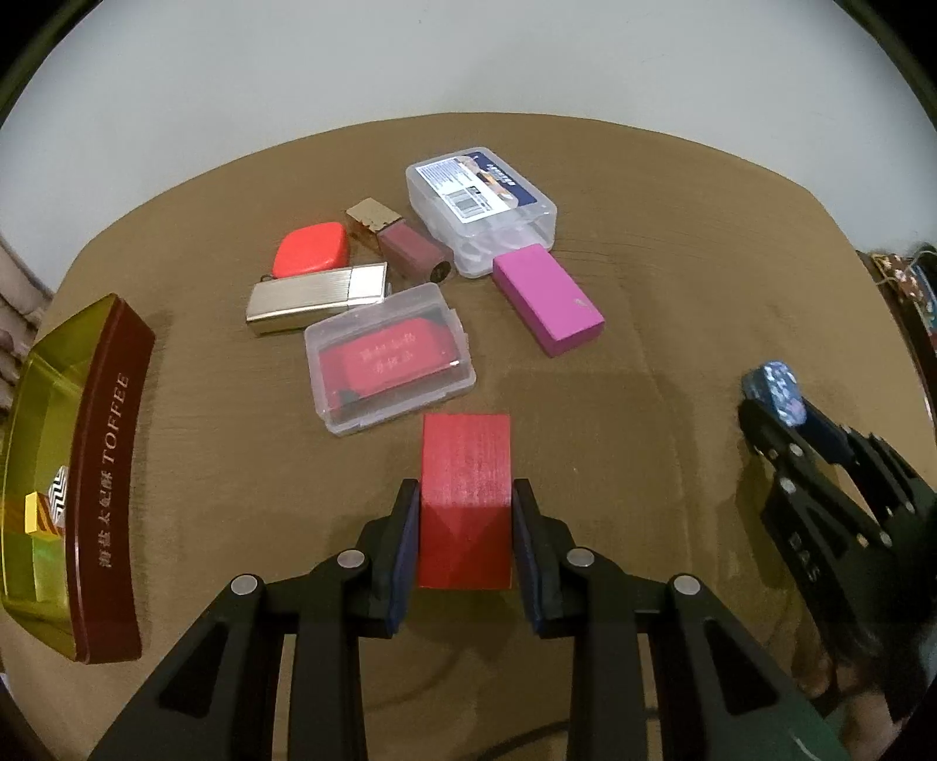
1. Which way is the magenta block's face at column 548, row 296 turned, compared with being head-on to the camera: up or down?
Up
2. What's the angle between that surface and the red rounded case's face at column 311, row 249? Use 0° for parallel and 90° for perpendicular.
1 degree
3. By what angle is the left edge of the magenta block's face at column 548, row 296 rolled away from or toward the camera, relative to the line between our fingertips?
3 degrees away from the camera
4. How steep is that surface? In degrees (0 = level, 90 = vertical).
4 degrees
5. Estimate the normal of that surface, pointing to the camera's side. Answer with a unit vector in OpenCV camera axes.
[-0.04, -0.41, -0.91]
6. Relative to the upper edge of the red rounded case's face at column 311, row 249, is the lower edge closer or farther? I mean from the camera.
Closer
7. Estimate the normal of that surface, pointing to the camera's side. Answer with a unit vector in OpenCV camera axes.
[-0.02, -0.43, -0.90]
